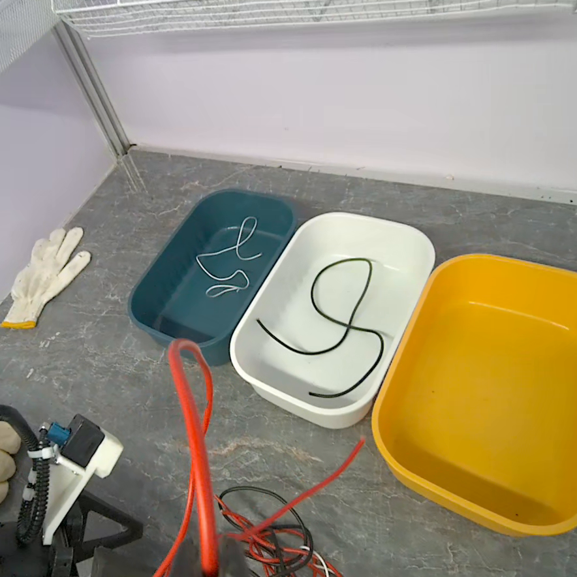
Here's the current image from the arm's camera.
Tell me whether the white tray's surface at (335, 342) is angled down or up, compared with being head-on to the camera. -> Up
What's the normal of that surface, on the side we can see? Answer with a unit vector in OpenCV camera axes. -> x=-0.17, y=-0.62, z=-0.77
